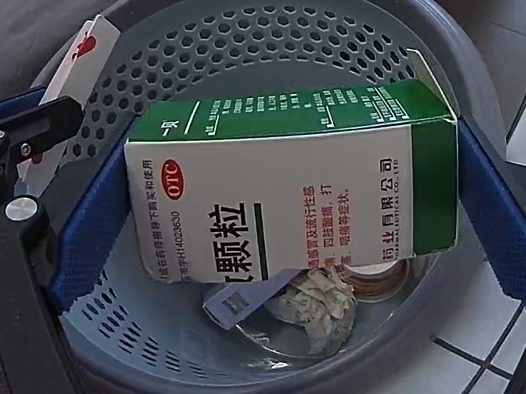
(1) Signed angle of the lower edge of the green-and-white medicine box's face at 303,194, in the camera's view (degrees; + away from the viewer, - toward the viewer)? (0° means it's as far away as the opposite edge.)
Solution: 18
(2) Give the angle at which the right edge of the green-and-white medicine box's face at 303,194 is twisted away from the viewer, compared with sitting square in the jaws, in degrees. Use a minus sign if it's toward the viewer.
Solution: 1
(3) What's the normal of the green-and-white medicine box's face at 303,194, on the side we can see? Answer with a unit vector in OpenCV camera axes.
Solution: [-0.05, 0.31, -0.95]
